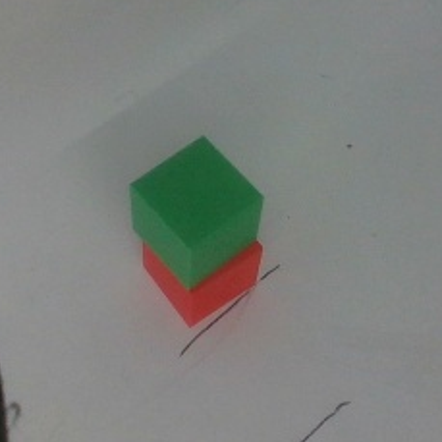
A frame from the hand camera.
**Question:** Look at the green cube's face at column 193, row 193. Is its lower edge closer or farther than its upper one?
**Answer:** Closer

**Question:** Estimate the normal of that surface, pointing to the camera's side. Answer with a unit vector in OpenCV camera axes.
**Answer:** [0.06, -0.34, -0.94]

